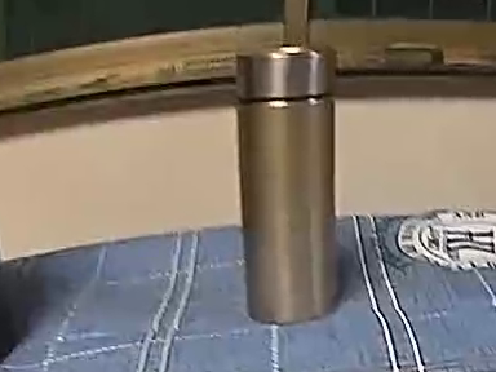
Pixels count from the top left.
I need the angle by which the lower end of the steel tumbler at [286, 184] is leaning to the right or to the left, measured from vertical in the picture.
right by 3°
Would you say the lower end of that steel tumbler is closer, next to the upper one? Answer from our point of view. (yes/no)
no
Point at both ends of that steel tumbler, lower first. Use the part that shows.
[295, 322] and [281, 47]
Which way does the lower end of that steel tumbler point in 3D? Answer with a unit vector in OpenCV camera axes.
x=0.10, y=0.98, z=0.18
